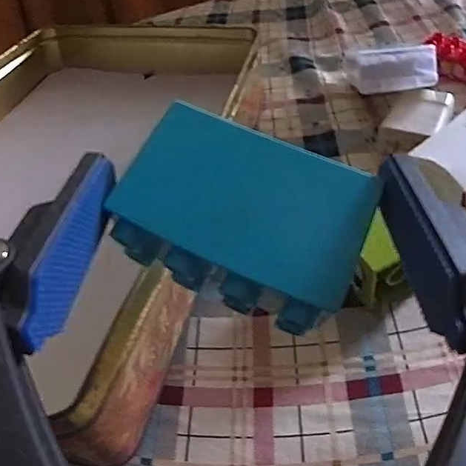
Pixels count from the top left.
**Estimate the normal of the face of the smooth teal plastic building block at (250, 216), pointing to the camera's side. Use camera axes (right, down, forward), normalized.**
x=-0.02, y=-0.30, z=-0.95

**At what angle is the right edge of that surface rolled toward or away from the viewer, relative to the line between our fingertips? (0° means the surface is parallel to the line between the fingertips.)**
0 degrees

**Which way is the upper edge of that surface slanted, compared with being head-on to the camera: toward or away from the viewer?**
away from the viewer

